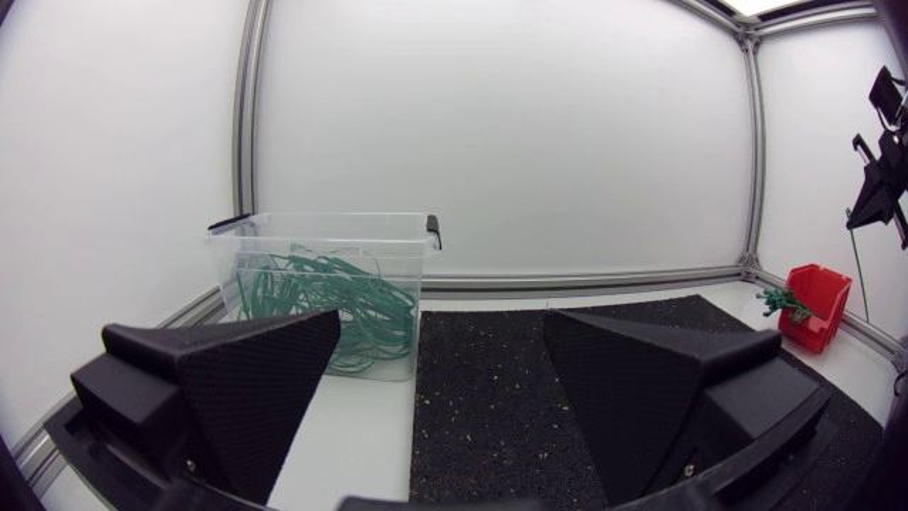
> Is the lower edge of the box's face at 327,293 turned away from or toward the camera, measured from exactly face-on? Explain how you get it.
Normal (right, down, forward): [0.04, 0.39, -0.92]
Result: Away.
